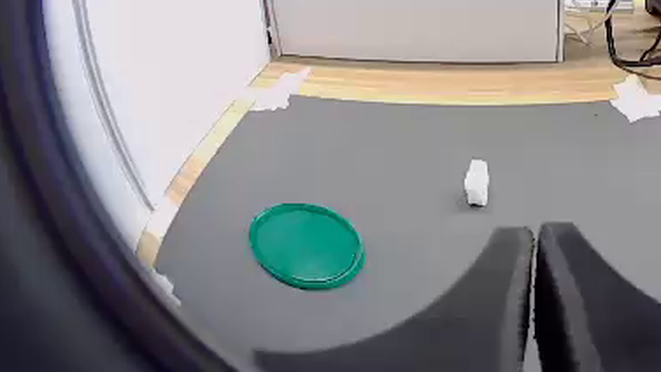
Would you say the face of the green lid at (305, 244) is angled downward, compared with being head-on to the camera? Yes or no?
no

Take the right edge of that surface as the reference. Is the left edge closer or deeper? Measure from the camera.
deeper

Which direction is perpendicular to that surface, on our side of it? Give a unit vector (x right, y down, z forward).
(-0.21, -0.76, -0.61)

